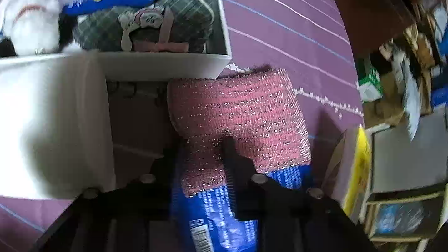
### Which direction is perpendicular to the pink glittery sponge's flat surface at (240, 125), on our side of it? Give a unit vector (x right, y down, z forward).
(0.21, -0.14, -0.97)

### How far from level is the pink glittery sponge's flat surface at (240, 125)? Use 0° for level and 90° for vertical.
10 deg.

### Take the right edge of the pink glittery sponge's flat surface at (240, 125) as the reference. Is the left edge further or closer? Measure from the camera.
Closer.

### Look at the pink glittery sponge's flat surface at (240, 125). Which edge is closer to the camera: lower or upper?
The lower edge.

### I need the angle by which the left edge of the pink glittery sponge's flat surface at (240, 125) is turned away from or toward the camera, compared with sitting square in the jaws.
5 deg toward the camera.

